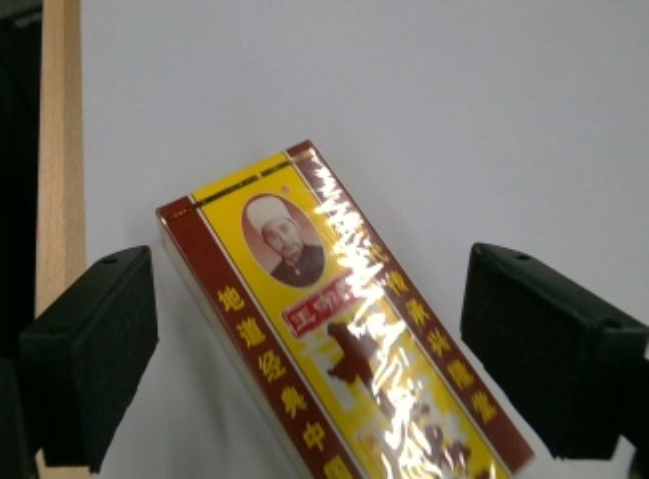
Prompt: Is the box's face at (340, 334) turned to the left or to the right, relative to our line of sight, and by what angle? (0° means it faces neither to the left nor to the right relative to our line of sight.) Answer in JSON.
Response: {"direction": "right", "degrees": 18}

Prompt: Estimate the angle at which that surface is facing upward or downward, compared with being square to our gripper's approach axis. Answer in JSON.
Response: {"direction": "up", "degrees": 38}

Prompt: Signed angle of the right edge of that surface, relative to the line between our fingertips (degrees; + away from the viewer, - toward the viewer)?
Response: 9

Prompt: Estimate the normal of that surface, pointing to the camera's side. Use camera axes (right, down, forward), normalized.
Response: [0.27, -0.33, -0.90]

